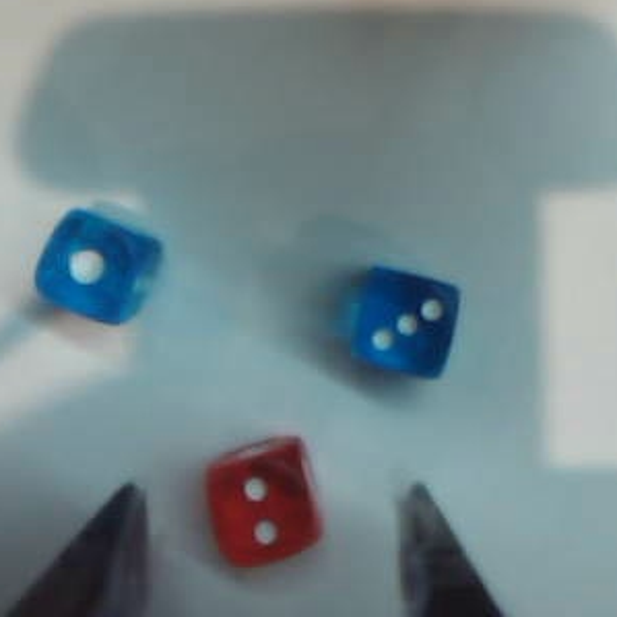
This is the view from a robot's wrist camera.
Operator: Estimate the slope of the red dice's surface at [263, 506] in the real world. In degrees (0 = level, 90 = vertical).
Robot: 3 deg
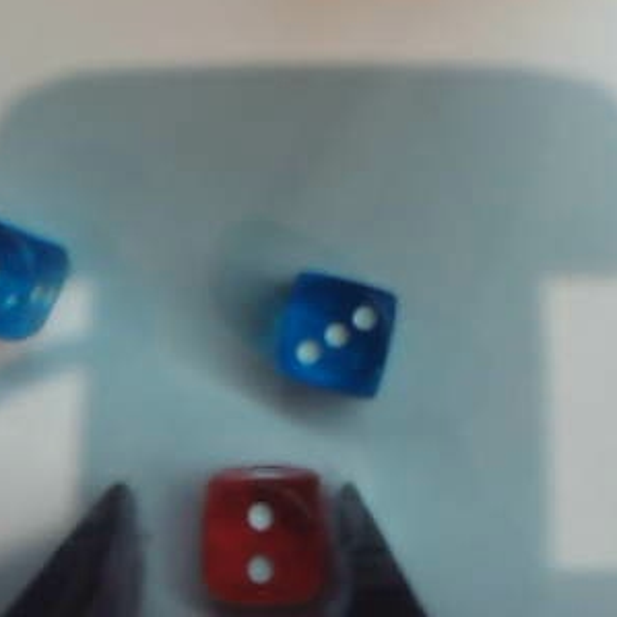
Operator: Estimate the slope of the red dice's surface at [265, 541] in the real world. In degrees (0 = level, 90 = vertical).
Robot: 7 deg
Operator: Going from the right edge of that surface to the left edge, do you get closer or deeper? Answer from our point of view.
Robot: deeper
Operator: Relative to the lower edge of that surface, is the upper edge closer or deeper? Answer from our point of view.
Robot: closer
